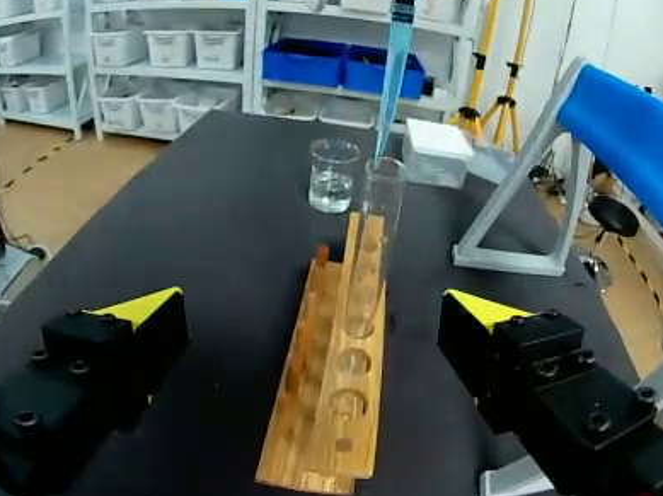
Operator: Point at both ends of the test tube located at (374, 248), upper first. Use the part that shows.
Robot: (388, 157) and (357, 338)
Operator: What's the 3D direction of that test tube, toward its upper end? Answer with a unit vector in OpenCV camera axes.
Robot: [0.06, -0.76, -0.65]
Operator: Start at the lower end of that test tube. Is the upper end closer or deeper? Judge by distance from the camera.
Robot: closer
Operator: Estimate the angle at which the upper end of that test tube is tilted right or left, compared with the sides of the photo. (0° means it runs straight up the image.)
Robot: right by 10°
